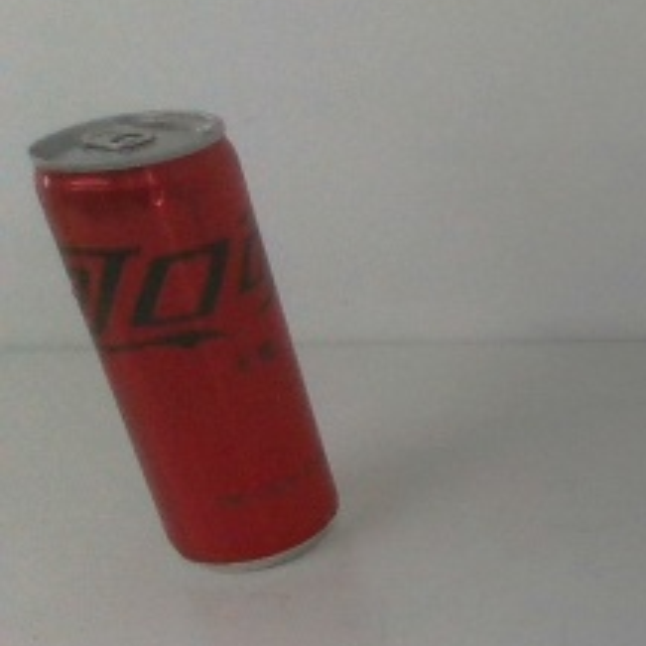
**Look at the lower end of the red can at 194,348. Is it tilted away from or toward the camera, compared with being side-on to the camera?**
Away from the camera.

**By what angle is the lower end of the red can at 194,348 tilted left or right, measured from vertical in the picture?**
19° right.

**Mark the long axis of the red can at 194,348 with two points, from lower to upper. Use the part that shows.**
271,564 and 114,117

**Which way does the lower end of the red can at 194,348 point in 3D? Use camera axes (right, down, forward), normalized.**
[0.23, 0.89, 0.39]

